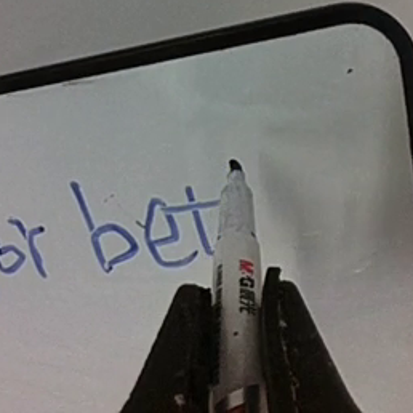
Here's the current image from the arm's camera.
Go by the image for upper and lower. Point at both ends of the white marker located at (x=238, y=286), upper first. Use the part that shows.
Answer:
(x=236, y=160) and (x=239, y=412)
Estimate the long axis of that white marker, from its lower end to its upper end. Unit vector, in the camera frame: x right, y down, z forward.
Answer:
x=0.05, y=-0.43, z=0.90
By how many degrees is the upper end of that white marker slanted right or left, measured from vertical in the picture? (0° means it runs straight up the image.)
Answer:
1 degree left
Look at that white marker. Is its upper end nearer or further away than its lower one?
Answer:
Further away
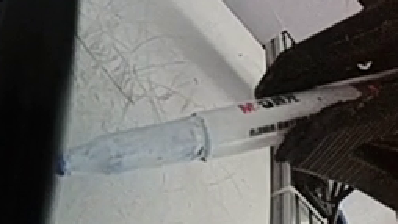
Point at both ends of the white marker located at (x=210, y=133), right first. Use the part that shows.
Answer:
(x=361, y=92) and (x=58, y=169)
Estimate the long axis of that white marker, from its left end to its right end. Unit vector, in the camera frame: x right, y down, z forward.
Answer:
x=0.89, y=-0.20, z=0.40
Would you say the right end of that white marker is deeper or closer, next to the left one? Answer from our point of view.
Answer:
Deeper
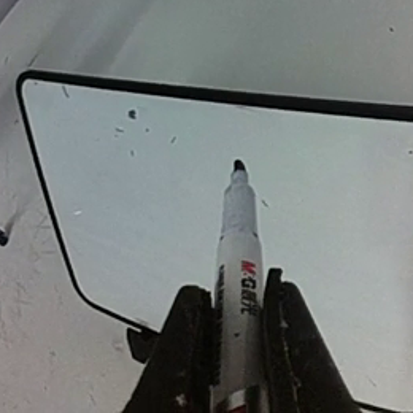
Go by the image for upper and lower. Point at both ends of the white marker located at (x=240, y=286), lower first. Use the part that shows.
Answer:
(x=238, y=412) and (x=240, y=161)
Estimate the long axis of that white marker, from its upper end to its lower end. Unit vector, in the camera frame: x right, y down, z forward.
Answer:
x=-0.06, y=0.53, z=-0.84
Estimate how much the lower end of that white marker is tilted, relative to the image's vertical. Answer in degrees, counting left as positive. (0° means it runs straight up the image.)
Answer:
0
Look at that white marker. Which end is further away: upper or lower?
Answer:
The upper end
